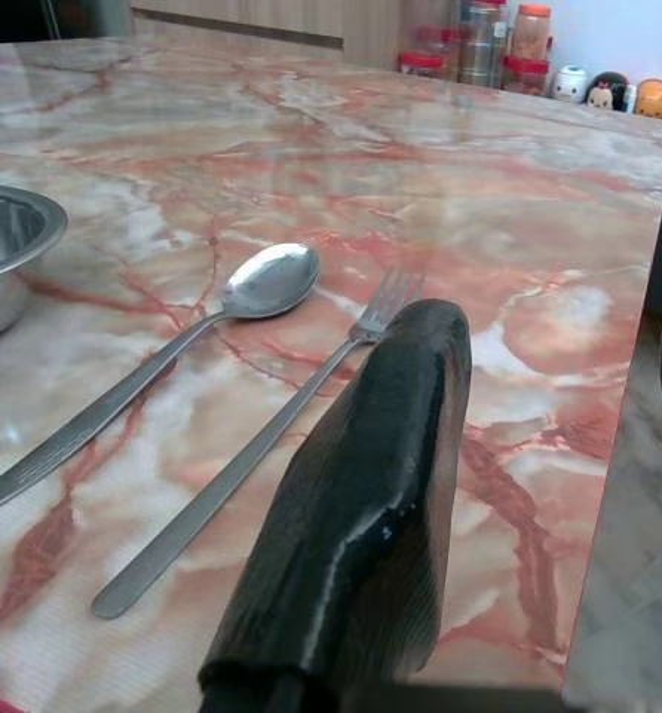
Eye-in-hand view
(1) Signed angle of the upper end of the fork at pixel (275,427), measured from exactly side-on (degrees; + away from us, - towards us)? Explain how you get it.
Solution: Ends: upper (415,272); lower (102,619)
Axis, lower to upper (right, down, forward): (0.47, -0.53, 0.71)
Result: 42
